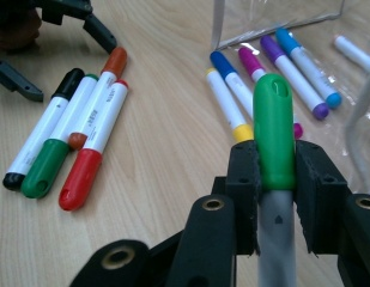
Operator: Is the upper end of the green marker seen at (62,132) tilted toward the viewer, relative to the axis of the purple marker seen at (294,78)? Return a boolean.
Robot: true
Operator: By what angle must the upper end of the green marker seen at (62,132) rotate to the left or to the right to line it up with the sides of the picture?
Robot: turn it 26° to the left
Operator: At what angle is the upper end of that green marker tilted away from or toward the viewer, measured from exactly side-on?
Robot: 34° away from the viewer
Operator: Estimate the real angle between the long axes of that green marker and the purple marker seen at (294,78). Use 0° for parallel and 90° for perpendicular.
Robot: 19°
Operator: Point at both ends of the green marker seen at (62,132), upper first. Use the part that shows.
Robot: (90,73) and (31,197)
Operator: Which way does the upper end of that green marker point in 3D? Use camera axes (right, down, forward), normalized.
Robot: [0.09, -0.81, 0.59]
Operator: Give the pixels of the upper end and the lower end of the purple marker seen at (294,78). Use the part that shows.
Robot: (262,37) and (326,117)
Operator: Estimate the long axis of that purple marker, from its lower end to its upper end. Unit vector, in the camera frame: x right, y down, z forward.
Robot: [-0.24, -0.74, 0.63]
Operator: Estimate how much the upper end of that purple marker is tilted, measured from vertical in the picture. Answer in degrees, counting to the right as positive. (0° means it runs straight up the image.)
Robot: -39
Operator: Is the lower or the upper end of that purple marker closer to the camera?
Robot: the lower end
